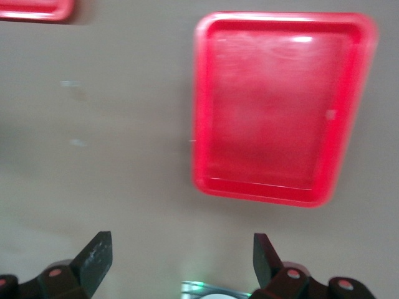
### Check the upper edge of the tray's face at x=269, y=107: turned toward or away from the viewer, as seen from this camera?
toward

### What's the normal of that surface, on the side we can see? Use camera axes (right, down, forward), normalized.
[-0.19, 0.37, -0.91]

